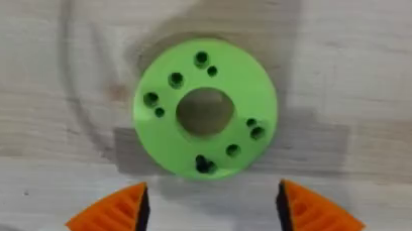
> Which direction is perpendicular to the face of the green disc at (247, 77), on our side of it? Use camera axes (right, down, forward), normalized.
(0.03, 0.30, -0.95)
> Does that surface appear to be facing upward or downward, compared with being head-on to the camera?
down
